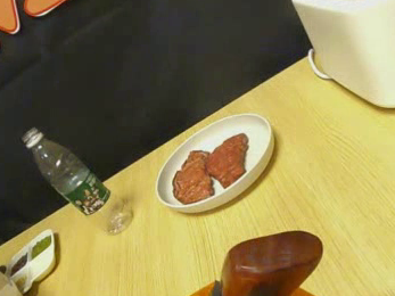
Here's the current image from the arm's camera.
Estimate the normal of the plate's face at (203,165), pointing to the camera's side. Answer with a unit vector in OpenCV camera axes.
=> (-0.57, -0.67, -0.47)
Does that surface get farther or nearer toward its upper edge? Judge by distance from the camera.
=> Farther.
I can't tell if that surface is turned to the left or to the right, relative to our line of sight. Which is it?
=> To the left.
